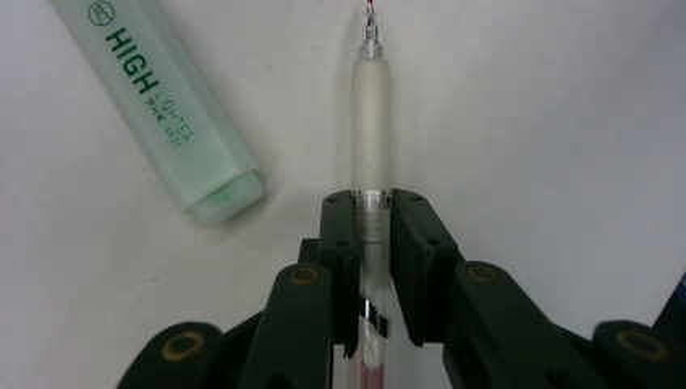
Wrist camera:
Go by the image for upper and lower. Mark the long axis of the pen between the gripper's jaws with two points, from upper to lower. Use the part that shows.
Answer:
(368, 0) and (378, 388)
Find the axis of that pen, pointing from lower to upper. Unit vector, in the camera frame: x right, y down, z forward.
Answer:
(-0.02, -1.00, 0.08)
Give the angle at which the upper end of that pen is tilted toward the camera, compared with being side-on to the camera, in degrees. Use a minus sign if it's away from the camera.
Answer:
-6
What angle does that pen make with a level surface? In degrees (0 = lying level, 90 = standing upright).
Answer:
3°
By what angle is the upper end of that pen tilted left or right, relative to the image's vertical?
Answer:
left by 2°
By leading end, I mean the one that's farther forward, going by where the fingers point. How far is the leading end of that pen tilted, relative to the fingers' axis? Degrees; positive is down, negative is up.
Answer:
-68
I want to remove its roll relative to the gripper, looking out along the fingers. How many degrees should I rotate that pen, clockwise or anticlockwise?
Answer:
turn it clockwise by 1°
